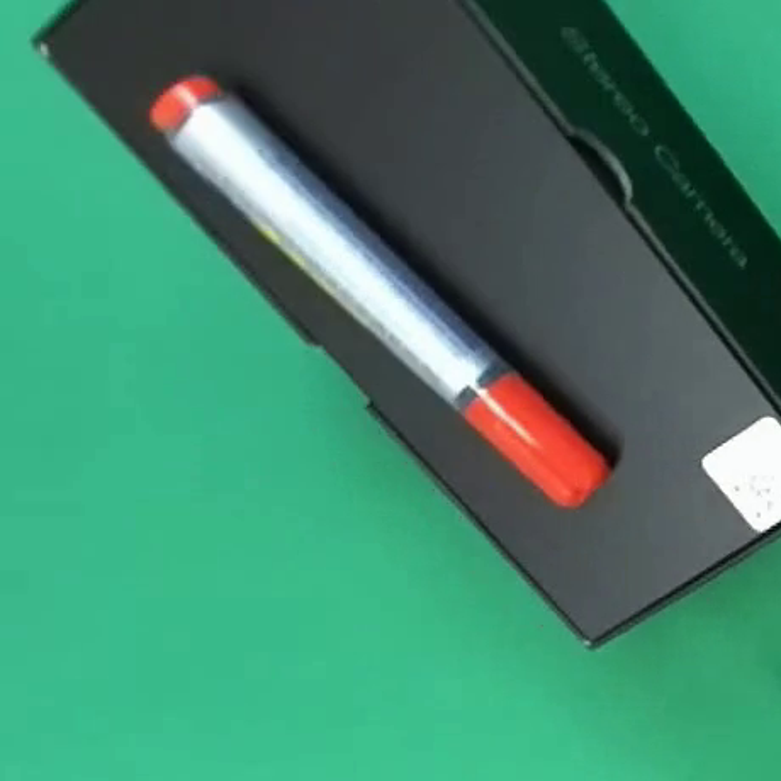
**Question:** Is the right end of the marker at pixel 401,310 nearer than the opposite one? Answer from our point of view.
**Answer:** yes

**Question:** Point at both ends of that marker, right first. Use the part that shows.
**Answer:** 592,493 and 168,88

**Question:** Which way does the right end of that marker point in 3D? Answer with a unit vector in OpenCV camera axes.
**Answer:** [0.68, 0.71, -0.18]

